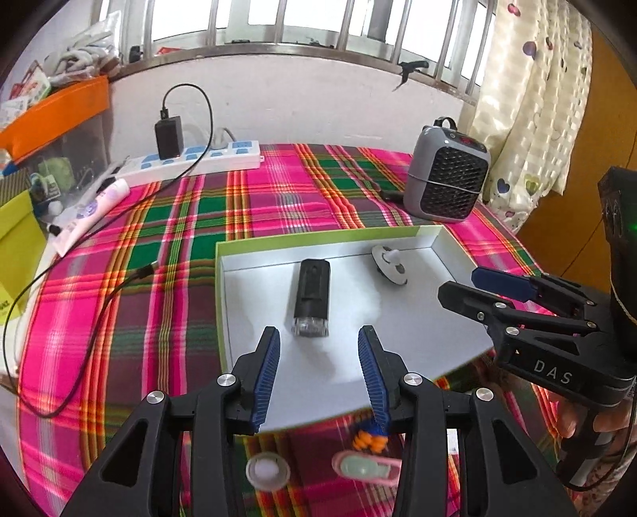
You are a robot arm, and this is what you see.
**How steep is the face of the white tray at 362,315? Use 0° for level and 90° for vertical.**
1 deg

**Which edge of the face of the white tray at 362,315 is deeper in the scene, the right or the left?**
the right edge

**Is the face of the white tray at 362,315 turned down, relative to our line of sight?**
no

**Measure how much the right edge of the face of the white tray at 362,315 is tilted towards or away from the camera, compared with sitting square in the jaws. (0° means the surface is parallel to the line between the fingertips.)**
7 deg away from the camera

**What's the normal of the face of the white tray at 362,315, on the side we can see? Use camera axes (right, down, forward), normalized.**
(0.14, -0.69, -0.71)

